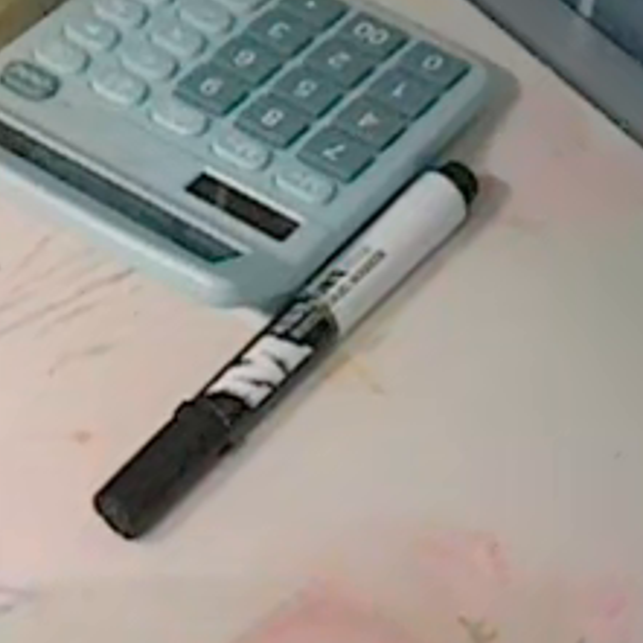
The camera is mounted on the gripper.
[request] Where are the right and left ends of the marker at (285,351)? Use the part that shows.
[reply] (469,172) and (105,526)
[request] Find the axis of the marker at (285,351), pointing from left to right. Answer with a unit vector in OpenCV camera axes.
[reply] x=0.66, y=-0.60, z=0.45
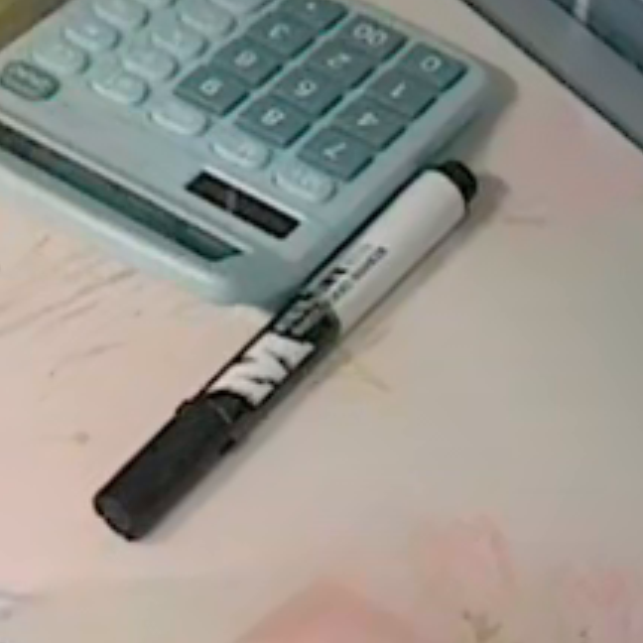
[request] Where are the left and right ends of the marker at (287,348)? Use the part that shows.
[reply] (107,526) and (465,171)
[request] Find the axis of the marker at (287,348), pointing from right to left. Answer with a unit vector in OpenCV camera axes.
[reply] x=-0.66, y=0.61, z=-0.45
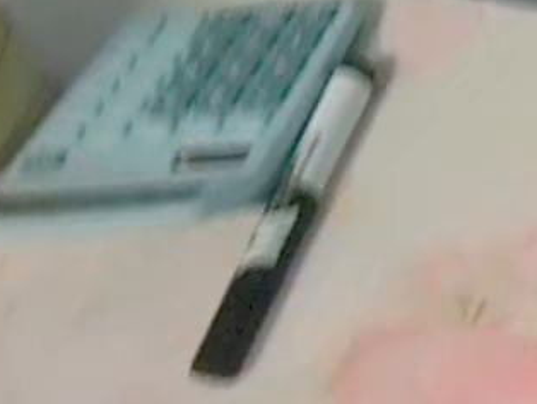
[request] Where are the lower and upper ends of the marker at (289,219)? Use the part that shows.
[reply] (211,380) and (361,67)
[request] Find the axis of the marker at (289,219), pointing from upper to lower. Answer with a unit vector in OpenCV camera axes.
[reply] x=-0.38, y=0.86, z=-0.33
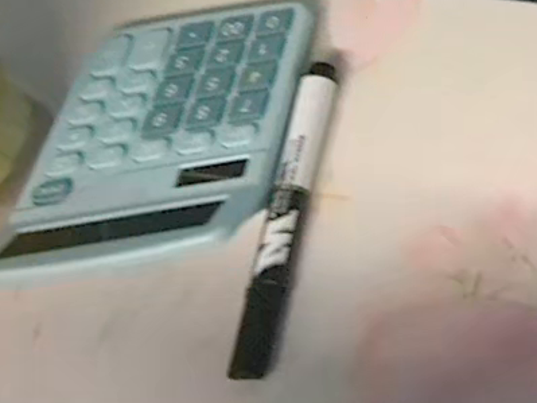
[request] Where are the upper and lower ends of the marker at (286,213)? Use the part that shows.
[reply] (322,61) and (247,379)
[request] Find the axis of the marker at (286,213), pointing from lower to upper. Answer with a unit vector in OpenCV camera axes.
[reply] x=0.18, y=-0.94, z=0.29
